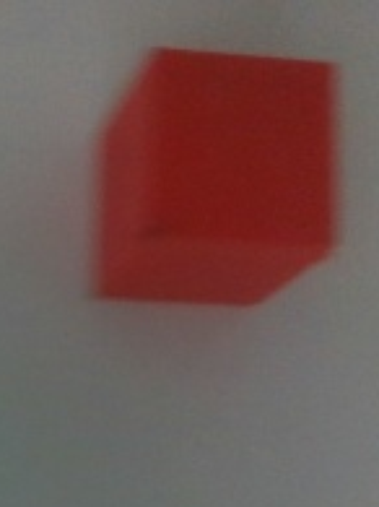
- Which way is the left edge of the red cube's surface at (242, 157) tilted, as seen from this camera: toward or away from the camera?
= toward
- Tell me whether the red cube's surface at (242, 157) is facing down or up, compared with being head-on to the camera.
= up
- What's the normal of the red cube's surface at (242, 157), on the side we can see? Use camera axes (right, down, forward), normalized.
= [0.31, -0.16, -0.94]
